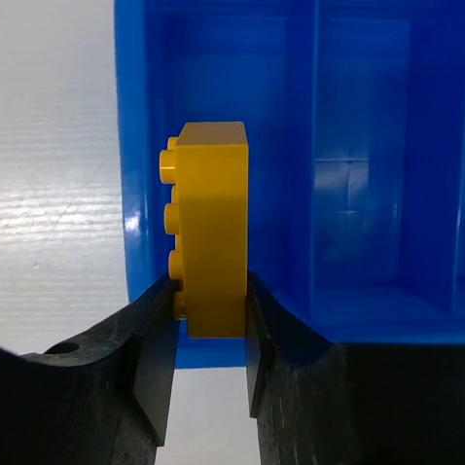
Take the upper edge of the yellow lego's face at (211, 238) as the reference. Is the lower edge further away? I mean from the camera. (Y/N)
Y
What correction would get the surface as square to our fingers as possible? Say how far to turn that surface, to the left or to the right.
Turn it 2 degrees left
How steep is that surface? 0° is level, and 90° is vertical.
22 degrees
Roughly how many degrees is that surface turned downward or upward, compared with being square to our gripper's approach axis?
19 degrees up
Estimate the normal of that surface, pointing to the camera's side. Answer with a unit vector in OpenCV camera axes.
[0.03, 0.51, -0.86]
